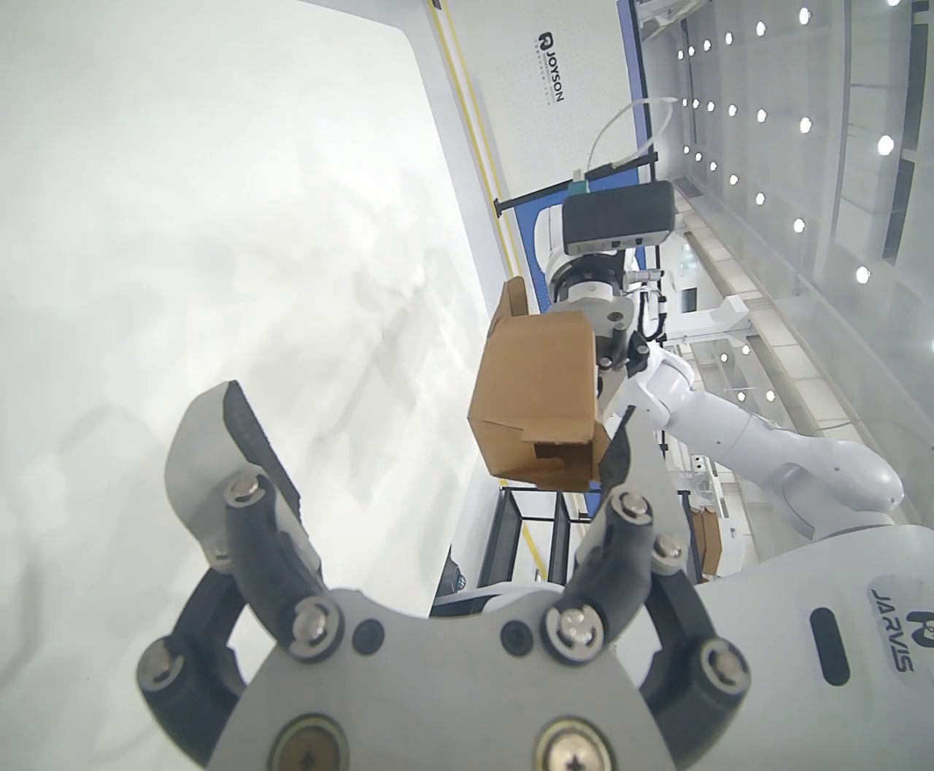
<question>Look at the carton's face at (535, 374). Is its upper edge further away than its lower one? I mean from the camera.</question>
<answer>Yes.</answer>
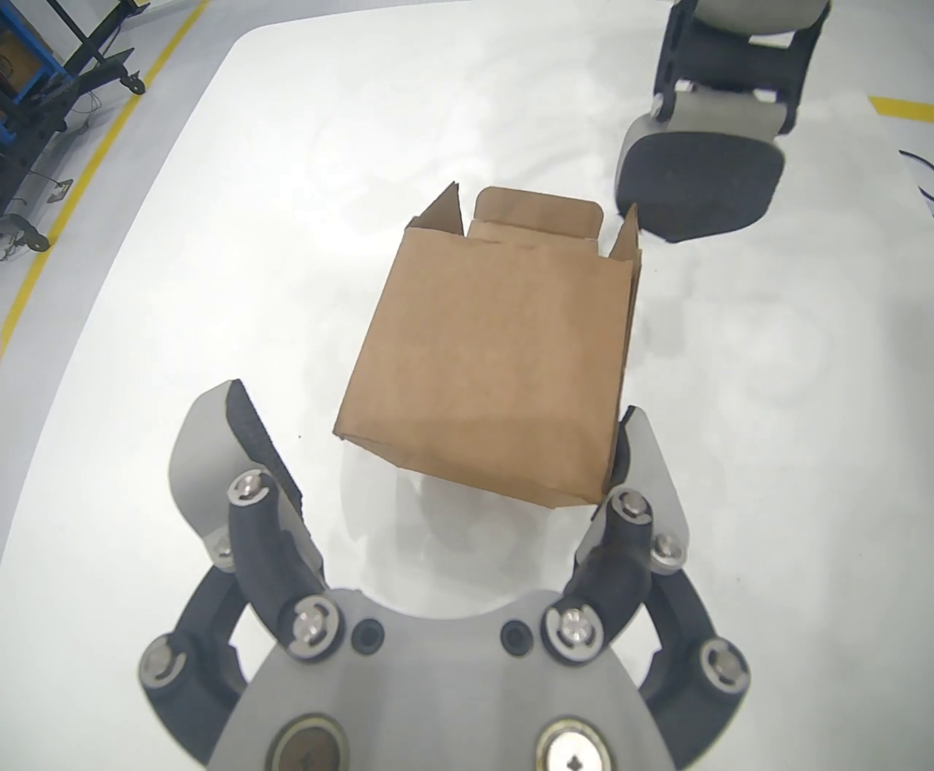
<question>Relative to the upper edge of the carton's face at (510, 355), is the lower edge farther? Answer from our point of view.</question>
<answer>No.</answer>
